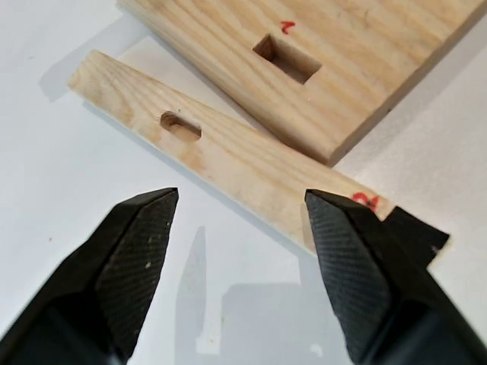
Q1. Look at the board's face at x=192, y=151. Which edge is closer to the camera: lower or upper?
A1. lower

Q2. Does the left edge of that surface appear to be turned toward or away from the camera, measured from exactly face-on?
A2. away

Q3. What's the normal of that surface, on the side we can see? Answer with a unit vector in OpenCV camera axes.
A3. [-0.26, -0.23, -0.94]

